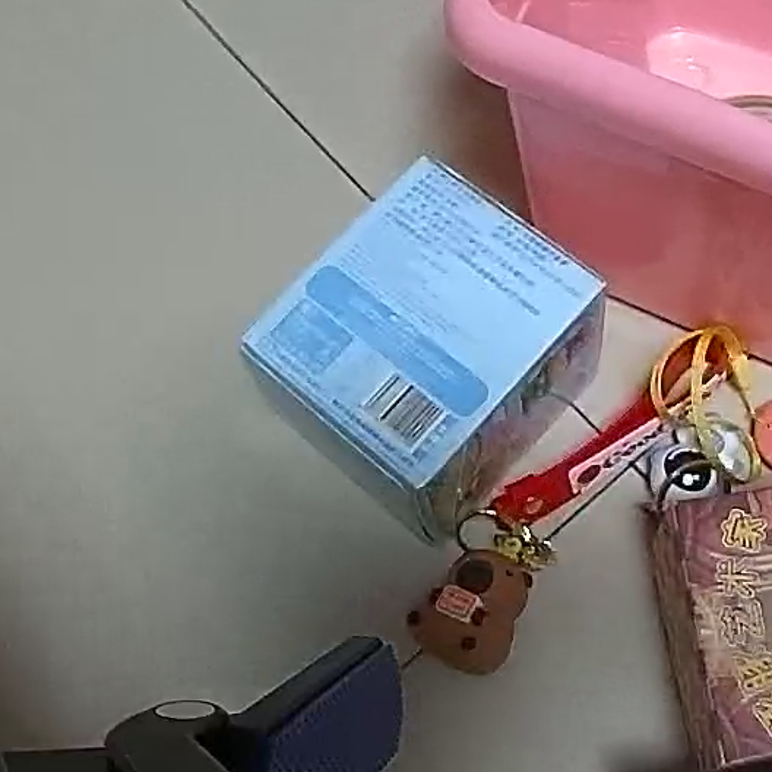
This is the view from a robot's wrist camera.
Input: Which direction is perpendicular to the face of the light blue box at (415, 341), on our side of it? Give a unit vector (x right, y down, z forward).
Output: (-0.15, -0.39, -0.91)
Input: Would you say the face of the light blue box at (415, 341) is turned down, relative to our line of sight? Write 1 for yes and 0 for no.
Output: 0
